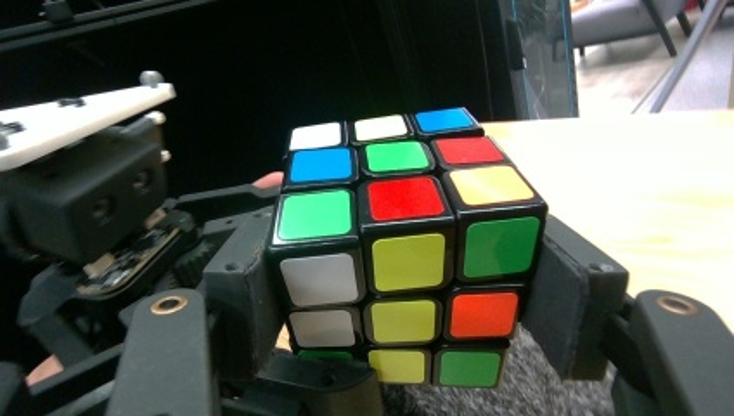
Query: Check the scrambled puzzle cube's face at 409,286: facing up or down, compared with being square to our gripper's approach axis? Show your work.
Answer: Normal (right, down, forward): x=0.08, y=0.49, z=-0.87
Fingers: x=-0.01, y=-0.31, z=0.95
Result: down
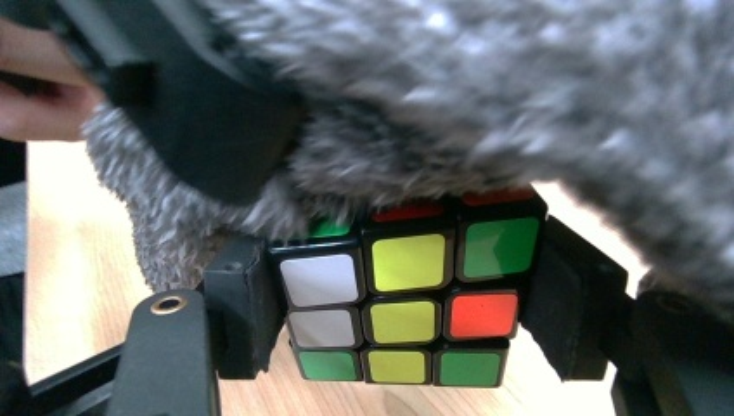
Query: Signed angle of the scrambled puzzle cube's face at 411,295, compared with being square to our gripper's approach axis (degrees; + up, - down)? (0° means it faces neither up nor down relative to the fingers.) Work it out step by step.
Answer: Normal (right, down, forward): x=-0.01, y=0.43, z=-0.90
Fingers: x=-0.01, y=-0.31, z=0.95
Result: -7
